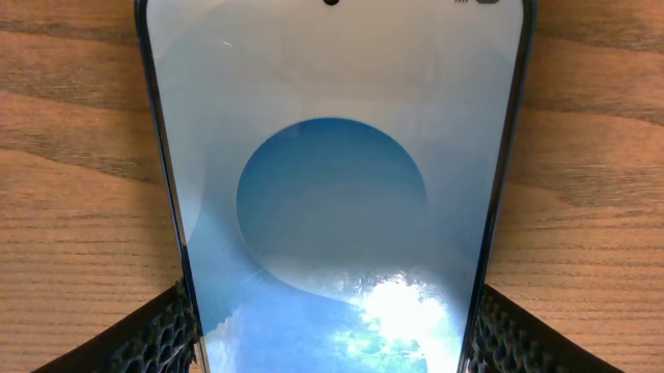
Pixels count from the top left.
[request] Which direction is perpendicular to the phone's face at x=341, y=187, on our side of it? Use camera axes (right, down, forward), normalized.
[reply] (-0.02, 0.35, -0.94)
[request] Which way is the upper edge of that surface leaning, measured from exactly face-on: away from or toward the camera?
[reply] toward
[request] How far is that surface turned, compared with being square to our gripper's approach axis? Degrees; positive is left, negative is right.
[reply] 1
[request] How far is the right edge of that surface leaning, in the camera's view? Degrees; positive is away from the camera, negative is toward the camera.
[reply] 0
